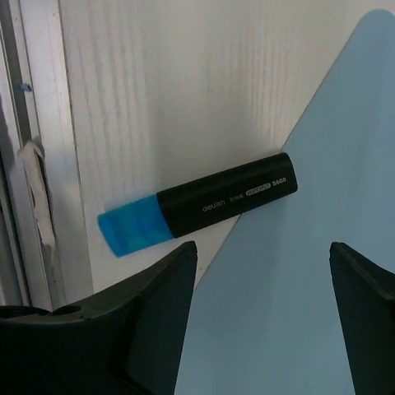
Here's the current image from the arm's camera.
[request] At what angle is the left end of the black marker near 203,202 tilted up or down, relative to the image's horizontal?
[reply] down by 20°
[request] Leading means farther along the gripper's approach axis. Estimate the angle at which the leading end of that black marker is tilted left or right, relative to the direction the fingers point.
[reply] right by 68°
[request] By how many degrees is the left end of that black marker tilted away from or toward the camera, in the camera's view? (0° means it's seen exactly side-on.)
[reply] 0°
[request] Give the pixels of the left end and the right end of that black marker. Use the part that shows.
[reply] 104,239 and 293,168
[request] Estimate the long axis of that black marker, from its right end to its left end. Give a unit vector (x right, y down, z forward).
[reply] x=-0.94, y=0.35, z=0.02
